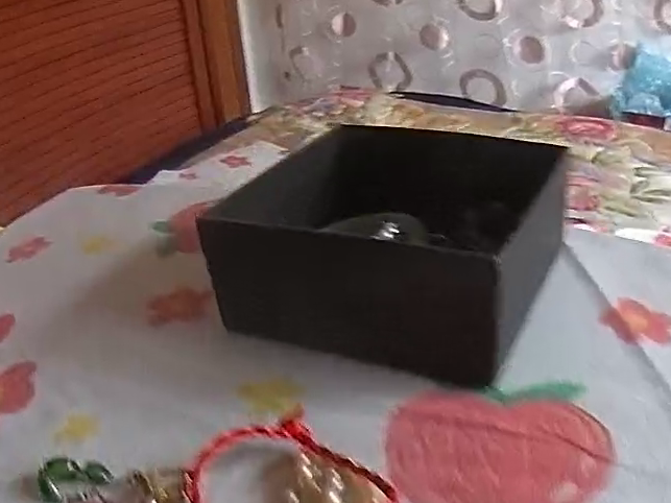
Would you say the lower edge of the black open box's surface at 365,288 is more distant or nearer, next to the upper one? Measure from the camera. More distant
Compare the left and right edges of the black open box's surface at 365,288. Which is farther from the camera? Left
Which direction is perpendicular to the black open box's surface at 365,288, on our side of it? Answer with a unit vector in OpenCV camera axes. x=-0.47, y=0.46, z=-0.75
